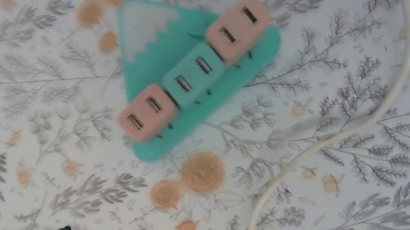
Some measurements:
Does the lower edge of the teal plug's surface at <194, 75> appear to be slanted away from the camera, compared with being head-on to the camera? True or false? False.
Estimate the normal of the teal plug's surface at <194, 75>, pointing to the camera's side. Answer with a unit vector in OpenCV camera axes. (0.04, -0.09, -1.00)
